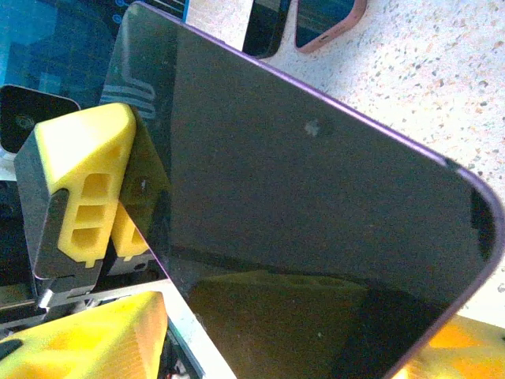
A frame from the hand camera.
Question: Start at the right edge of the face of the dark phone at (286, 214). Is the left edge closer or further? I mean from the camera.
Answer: further

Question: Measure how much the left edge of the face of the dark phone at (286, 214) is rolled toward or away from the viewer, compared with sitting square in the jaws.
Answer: 41 degrees away from the viewer

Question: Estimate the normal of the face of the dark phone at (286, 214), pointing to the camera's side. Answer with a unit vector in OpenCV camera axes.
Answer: [-0.67, 0.02, -0.74]

